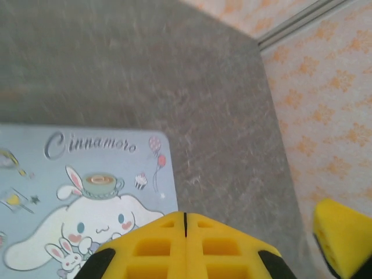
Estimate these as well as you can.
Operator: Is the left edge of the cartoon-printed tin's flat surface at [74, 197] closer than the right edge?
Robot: yes
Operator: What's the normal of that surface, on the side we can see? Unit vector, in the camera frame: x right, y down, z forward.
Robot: (0.66, -0.22, -0.72)
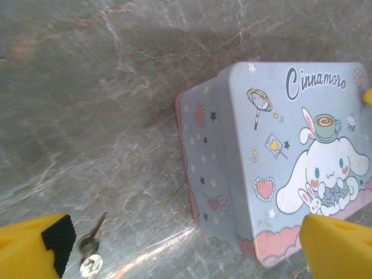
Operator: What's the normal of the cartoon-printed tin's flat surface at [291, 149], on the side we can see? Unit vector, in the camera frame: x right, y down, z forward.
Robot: (0.49, -0.04, -0.87)
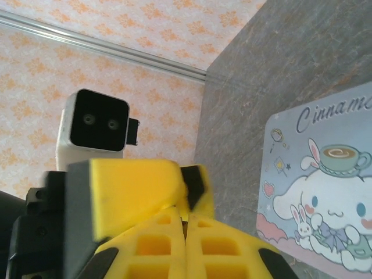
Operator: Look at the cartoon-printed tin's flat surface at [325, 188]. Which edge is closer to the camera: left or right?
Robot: right
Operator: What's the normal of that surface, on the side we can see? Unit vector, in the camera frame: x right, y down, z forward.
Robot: (-0.95, -0.18, -0.26)
